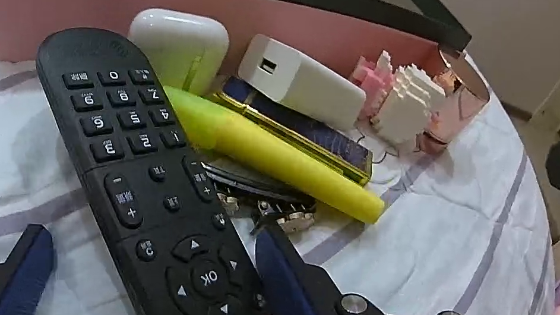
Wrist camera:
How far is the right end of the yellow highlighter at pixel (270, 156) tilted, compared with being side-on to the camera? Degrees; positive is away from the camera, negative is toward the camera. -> 6
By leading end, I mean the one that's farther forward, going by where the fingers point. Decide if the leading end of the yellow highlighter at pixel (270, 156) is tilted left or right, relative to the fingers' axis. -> Left
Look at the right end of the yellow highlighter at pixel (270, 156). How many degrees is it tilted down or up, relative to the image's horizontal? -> Down by 28°
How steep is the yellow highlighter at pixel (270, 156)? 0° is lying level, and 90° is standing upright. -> 1°
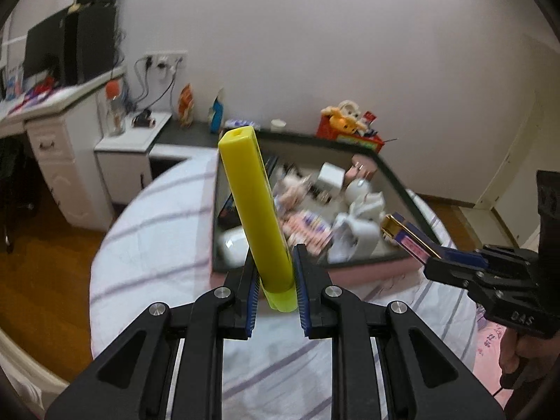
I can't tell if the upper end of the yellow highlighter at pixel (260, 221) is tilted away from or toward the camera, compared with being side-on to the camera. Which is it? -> Toward the camera
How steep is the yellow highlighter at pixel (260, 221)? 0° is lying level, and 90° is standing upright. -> 56°
